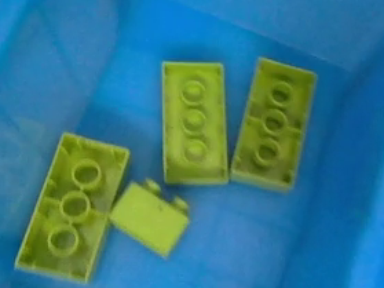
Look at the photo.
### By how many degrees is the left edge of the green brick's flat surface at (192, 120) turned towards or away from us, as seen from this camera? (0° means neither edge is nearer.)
0°

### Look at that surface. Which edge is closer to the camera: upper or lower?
the lower edge

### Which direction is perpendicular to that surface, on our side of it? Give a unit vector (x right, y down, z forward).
[0.00, -0.21, -0.98]

